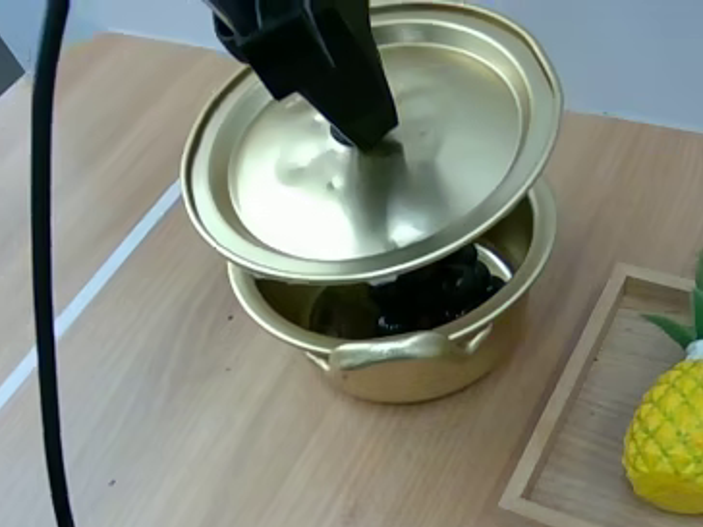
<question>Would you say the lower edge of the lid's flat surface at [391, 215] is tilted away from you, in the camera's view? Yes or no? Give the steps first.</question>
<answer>Normal (right, down, forward): [-0.26, -0.64, -0.72]
Result: No.</answer>
